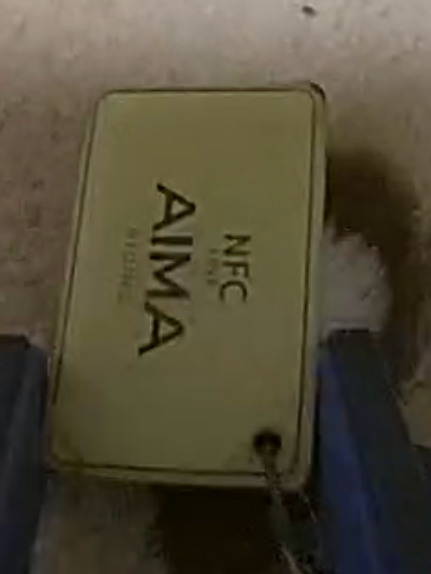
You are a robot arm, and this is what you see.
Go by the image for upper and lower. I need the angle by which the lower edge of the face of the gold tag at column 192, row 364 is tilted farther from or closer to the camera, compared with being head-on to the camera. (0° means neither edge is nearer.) 20° closer.
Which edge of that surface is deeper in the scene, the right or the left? Left.
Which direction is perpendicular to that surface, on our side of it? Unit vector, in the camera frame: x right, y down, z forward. x=-0.19, y=-0.39, z=-0.90
